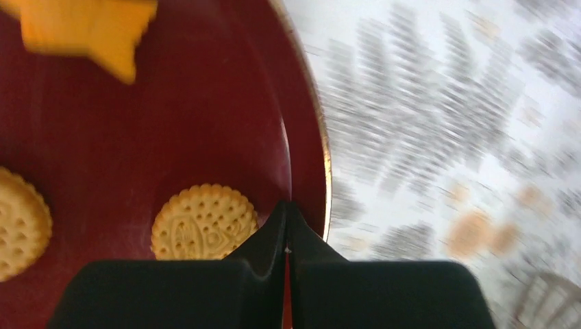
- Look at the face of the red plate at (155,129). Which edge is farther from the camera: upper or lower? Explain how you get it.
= Normal (right, down, forward): x=0.25, y=0.27, z=-0.93
Result: lower
